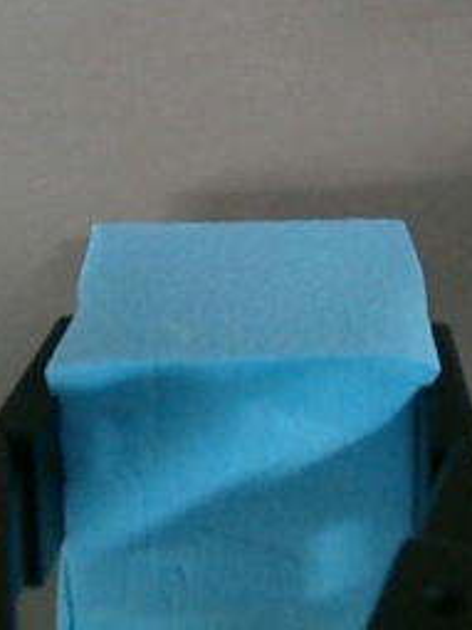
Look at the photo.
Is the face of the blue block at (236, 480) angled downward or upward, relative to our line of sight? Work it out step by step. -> Normal (right, down, forward): (0.01, 0.42, -0.91)
Result: down
